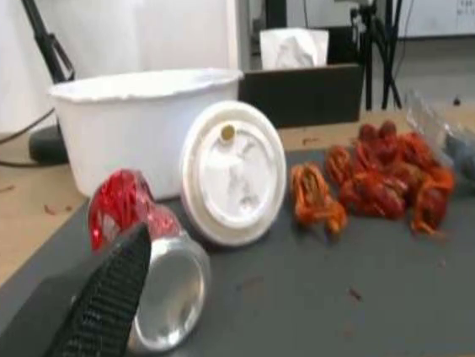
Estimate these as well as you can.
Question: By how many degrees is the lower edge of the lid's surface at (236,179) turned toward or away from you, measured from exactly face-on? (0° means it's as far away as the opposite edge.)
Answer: toward me by 1°

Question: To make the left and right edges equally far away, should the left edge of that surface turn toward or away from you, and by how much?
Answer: turn it away from me by 13°

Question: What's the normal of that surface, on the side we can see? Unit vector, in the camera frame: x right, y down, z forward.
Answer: (0.23, -0.01, -0.97)

